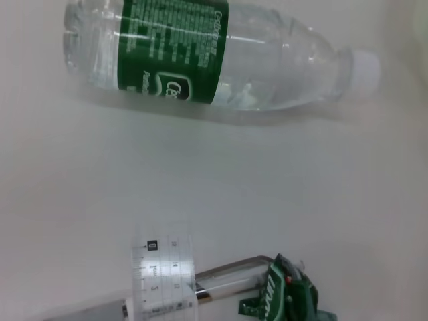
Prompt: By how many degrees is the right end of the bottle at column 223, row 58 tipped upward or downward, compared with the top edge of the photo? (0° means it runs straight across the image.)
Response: Down by 7 degrees.

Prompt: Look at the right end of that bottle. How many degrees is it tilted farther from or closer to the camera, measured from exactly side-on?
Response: Farther by 16 degrees.

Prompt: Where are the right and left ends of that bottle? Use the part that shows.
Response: column 379, row 77 and column 63, row 36

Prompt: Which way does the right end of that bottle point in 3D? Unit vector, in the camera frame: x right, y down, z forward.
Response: (0.97, 0.06, 0.25)

